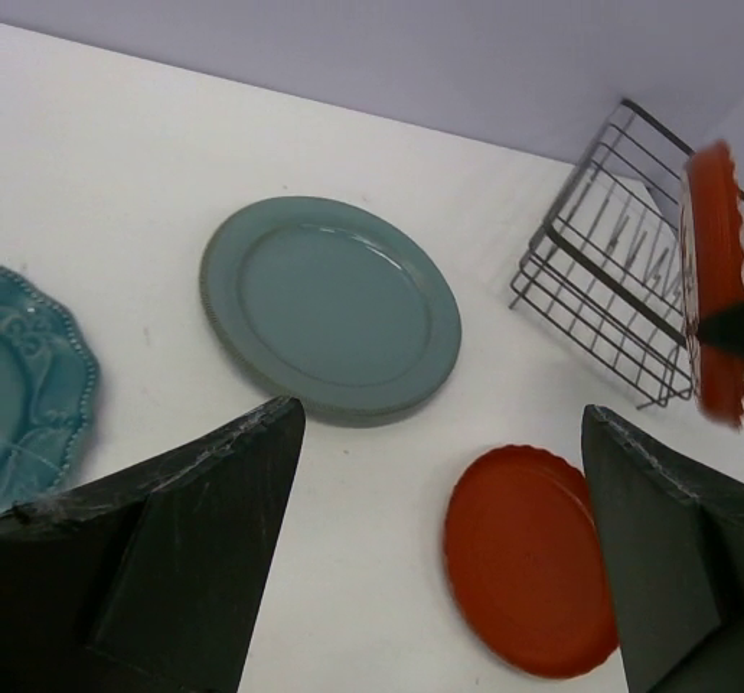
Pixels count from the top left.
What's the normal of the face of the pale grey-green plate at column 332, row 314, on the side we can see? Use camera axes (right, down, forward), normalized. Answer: x=0.35, y=-0.54, z=-0.77
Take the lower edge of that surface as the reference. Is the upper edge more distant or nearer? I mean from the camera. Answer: More distant
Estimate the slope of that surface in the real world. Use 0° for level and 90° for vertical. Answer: 0 degrees
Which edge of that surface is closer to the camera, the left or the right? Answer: Left
